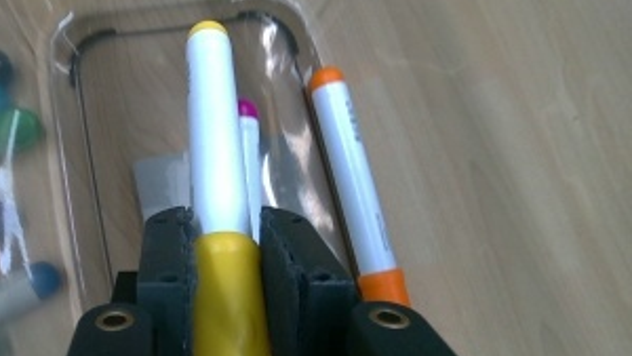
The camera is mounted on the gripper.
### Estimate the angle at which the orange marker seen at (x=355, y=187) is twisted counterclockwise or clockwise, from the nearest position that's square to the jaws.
12° CCW.

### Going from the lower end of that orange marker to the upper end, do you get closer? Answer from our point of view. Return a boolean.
False

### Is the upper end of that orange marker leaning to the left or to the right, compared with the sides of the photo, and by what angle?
15° left.

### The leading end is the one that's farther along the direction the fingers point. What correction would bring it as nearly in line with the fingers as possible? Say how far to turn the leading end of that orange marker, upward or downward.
Turn it 61° down.

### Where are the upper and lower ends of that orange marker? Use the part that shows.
(x=322, y=68) and (x=387, y=308)

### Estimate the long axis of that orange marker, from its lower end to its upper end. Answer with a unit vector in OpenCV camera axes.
x=-0.24, y=-0.95, z=0.21

